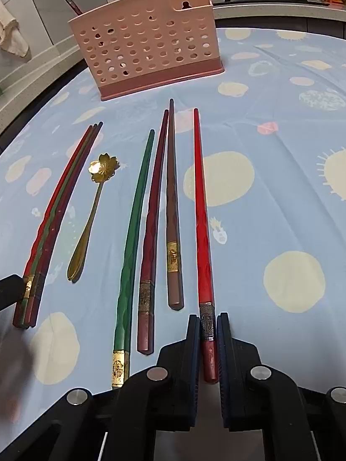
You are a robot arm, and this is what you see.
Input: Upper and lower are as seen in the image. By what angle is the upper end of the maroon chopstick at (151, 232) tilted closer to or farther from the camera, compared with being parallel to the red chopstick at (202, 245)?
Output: 0°.
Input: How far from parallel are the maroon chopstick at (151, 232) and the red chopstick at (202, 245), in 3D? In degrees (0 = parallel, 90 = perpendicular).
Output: 0°.
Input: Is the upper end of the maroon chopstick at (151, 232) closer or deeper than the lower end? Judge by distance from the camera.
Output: Deeper.
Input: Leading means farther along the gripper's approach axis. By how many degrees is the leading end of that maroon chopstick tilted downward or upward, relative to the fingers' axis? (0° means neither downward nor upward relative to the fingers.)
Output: Upward by 45°.
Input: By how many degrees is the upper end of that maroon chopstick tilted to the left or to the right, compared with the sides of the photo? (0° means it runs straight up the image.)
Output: To the right by 5°.
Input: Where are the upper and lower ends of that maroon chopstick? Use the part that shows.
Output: (167, 110) and (145, 355)
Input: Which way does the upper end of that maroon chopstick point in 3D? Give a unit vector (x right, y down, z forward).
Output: [0.02, -0.80, 0.60]
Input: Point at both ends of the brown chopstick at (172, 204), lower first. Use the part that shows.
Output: (177, 310) and (171, 99)
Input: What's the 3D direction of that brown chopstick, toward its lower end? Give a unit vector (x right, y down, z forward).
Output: [0.03, 0.79, -0.61]
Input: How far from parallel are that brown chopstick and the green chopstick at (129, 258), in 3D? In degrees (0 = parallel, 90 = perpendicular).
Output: 4°.
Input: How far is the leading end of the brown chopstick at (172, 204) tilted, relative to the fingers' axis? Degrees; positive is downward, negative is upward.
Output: -45
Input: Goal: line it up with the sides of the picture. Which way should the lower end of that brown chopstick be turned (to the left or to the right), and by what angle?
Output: Turn it to the left by 2°.
